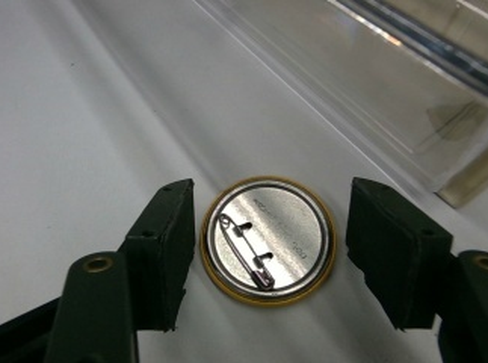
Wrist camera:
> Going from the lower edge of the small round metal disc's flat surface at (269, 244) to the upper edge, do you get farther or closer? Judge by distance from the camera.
farther
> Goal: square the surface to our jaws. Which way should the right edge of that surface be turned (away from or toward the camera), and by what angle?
turn it 1 deg away from the camera
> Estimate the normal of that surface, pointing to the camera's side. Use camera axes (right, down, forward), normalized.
[-0.02, -0.52, -0.86]
